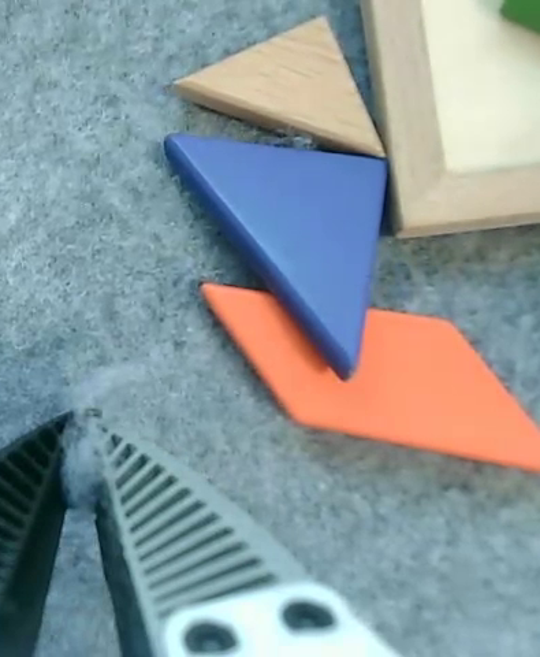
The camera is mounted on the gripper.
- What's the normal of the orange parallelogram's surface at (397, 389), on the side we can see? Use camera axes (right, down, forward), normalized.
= x=0.04, y=-0.15, z=-0.99
